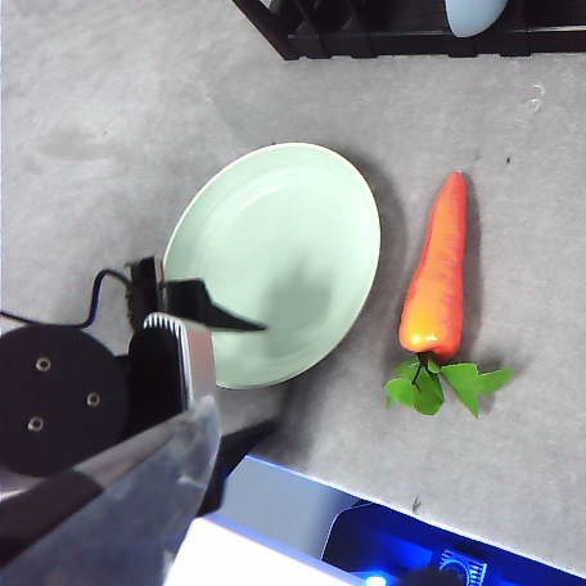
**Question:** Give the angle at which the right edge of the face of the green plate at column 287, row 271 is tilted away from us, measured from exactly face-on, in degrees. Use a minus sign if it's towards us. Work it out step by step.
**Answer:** Normal (right, down, forward): [-0.55, -0.28, -0.79]
Result: -36

